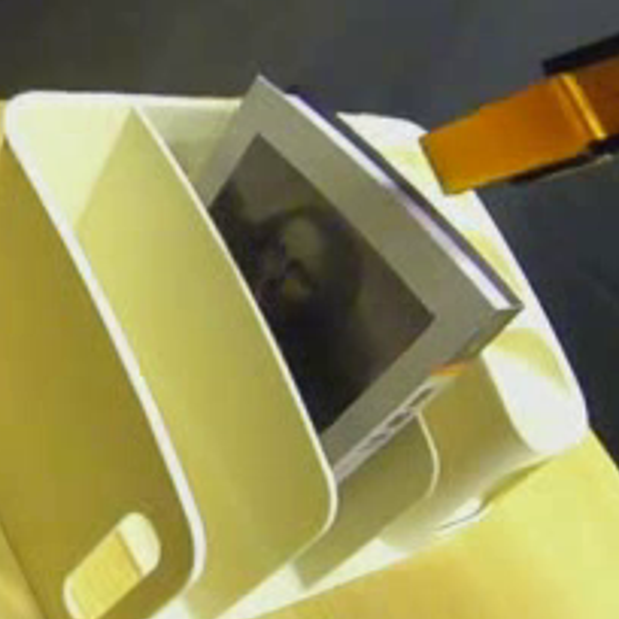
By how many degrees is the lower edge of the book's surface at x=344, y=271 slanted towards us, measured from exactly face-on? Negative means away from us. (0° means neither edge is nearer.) -3
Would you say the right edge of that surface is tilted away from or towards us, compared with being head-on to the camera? towards
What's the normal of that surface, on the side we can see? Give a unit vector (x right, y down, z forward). x=-0.65, y=0.07, z=-0.76
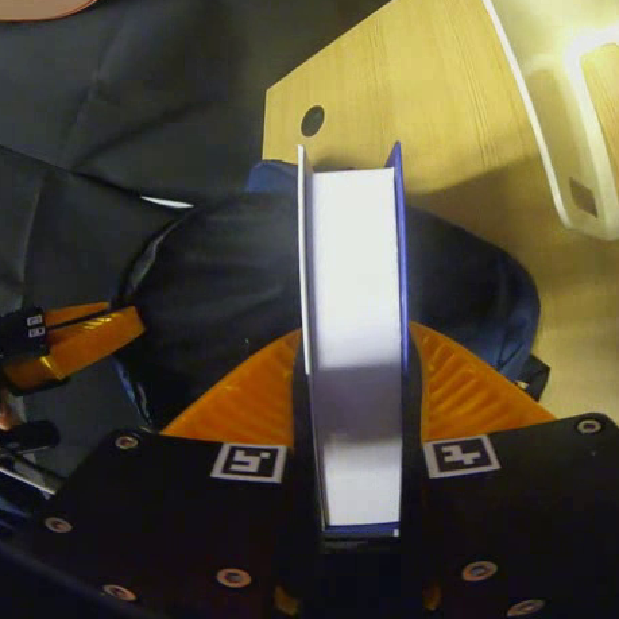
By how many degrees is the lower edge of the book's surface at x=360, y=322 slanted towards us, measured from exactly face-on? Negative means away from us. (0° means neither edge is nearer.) -6
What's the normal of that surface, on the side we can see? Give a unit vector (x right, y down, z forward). x=-0.10, y=0.08, z=-0.99
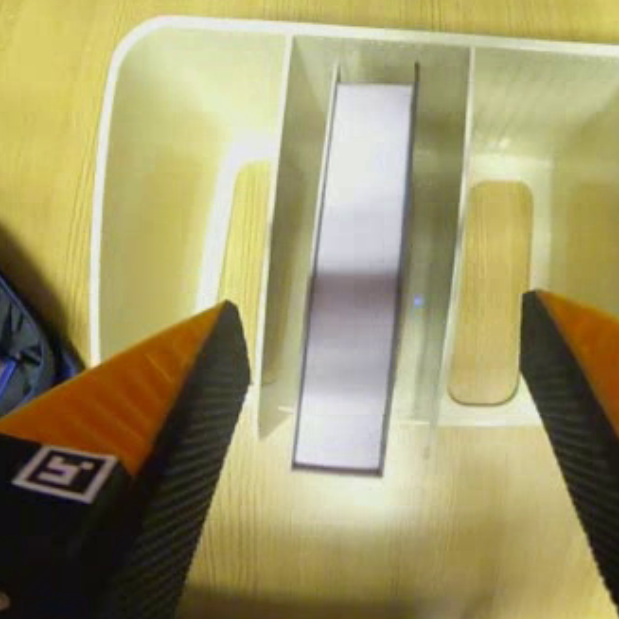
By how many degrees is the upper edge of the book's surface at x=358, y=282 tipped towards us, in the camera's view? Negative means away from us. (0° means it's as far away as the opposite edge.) -6
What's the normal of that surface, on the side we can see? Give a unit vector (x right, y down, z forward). x=-0.31, y=-0.06, z=-0.95
